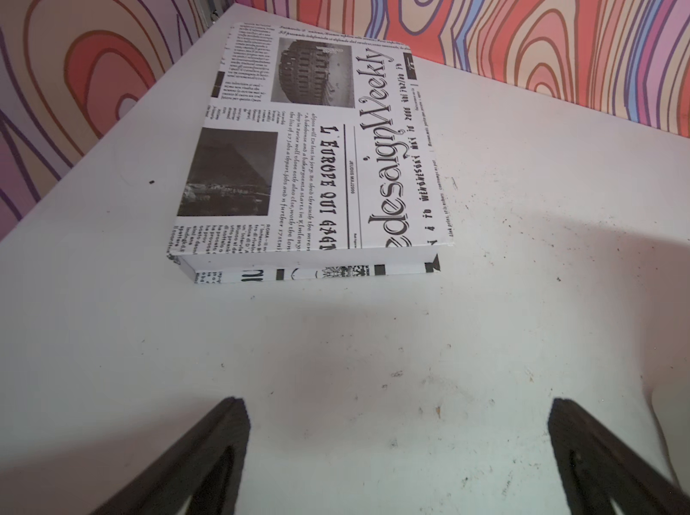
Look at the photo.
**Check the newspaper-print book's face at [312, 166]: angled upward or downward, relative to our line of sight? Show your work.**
Normal (right, down, forward): x=-0.02, y=-0.49, z=-0.87
Result: Upward.

